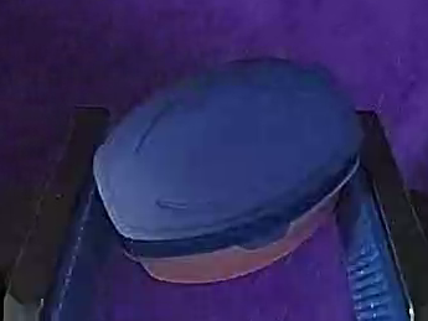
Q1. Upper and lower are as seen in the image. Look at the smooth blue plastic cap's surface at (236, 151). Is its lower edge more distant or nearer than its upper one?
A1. Nearer.

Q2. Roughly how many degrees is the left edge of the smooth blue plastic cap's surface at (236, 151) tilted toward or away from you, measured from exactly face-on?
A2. Toward by 1 degree.

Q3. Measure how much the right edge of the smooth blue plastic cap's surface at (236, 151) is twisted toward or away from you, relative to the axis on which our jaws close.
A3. 0 degrees.

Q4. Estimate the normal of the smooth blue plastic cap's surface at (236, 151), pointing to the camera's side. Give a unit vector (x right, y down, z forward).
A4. [-0.01, -0.62, -0.78]

